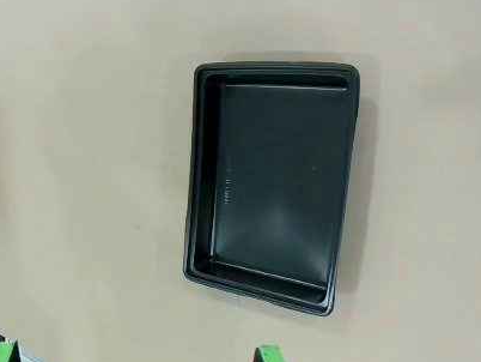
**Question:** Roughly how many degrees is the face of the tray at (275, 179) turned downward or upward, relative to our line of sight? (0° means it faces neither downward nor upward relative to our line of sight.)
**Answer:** 3 deg down.

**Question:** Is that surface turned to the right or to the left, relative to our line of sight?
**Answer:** Left.

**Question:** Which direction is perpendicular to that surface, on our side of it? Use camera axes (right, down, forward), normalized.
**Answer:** (-0.41, 0.05, -0.91)

